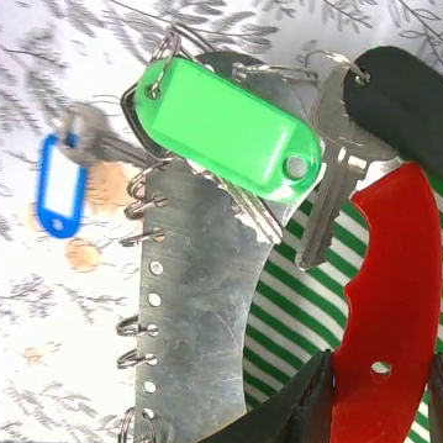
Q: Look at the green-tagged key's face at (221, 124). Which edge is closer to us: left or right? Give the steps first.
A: Normal (right, down, forward): [-0.31, 0.12, -0.94]
Result: The right edge
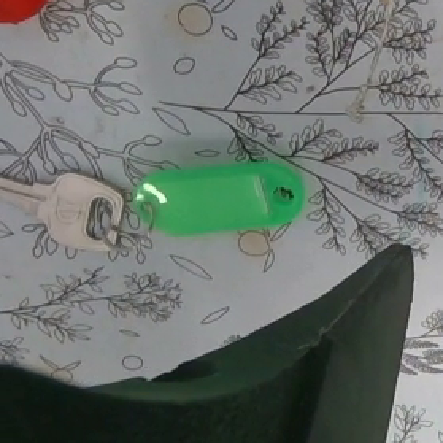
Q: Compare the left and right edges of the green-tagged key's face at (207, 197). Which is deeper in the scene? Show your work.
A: Normal (right, down, forward): [-0.26, 0.45, -0.86]
Result: The left edge
